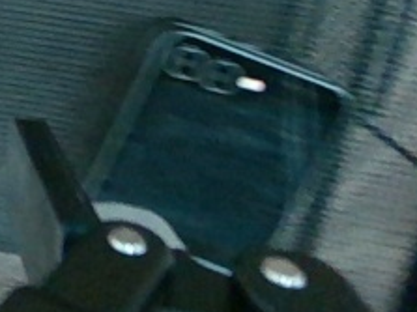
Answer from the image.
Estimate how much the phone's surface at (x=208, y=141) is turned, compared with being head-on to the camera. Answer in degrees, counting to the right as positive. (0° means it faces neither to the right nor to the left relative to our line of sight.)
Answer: 19
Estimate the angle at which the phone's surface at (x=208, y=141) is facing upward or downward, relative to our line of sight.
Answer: Downward by 30°.
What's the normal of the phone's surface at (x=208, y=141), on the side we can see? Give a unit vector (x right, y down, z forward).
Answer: x=0.29, y=0.49, z=-0.82
